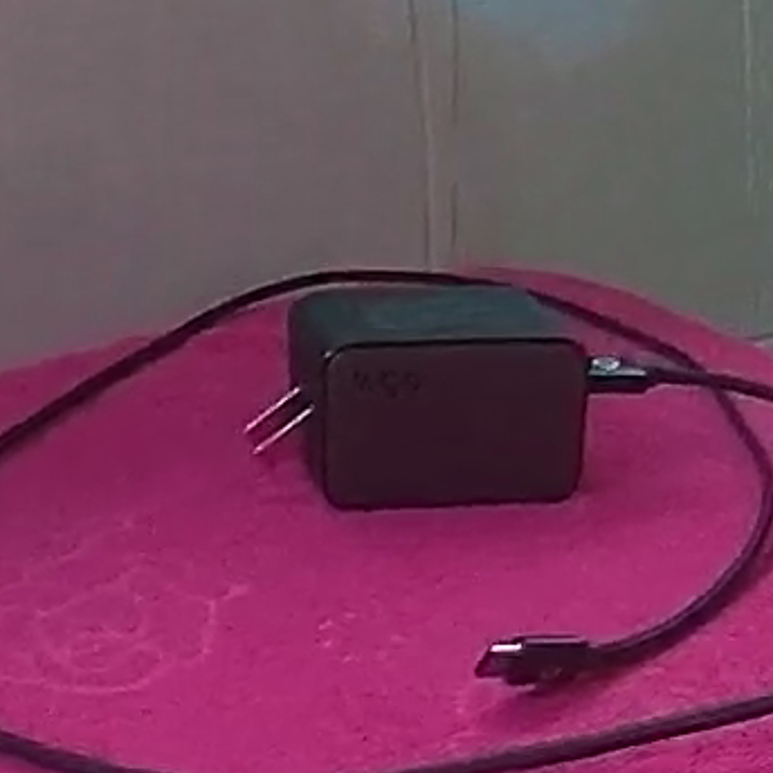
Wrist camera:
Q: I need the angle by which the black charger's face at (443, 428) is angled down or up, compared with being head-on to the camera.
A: 20° down
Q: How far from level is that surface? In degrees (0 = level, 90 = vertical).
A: 86°
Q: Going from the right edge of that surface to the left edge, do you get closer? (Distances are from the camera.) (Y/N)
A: Y
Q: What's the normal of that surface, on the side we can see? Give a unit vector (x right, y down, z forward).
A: x=0.25, y=0.31, z=-0.92
